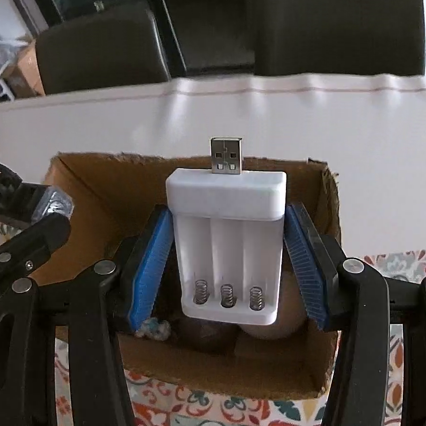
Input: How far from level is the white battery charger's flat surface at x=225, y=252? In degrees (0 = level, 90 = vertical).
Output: 47 deg
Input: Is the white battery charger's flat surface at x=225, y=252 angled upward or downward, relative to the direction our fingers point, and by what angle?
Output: 7 deg upward
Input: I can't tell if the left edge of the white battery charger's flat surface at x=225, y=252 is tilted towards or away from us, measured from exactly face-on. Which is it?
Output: Away from us
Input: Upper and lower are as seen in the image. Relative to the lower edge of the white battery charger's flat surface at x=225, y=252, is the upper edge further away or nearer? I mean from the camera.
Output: Nearer
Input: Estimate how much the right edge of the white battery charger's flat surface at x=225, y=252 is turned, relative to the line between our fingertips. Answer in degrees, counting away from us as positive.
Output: -7
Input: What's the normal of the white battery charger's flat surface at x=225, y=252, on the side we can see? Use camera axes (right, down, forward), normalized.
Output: (-0.17, 0.39, -0.90)
